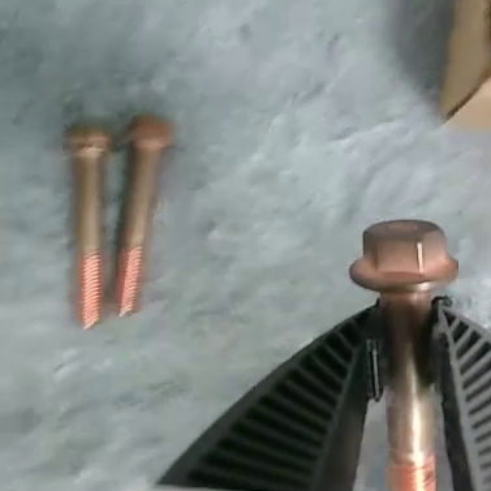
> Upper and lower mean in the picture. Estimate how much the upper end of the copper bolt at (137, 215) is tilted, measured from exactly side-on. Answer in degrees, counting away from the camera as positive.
-4
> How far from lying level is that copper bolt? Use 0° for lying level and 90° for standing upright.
5 degrees
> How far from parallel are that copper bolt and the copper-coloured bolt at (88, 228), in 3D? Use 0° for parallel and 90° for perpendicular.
8 degrees
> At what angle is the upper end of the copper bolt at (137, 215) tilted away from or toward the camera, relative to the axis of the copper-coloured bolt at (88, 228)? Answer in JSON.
{"direction": "toward", "degrees": 3}
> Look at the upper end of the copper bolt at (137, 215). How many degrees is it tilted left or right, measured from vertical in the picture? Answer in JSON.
{"direction": "right", "degrees": 8}
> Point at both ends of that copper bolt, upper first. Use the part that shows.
(151, 115) and (123, 316)
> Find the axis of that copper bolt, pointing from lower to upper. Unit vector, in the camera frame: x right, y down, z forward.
[0.13, -0.99, -0.09]
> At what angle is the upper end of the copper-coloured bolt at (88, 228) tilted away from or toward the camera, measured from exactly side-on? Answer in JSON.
{"direction": "toward", "degrees": 2}
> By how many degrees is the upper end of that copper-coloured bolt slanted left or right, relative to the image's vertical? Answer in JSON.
{"direction": "left", "degrees": 1}
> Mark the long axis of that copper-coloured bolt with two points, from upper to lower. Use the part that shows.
(86, 126) and (89, 328)
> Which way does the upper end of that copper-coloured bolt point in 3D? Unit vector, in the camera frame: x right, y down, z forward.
[0.00, -1.00, -0.07]
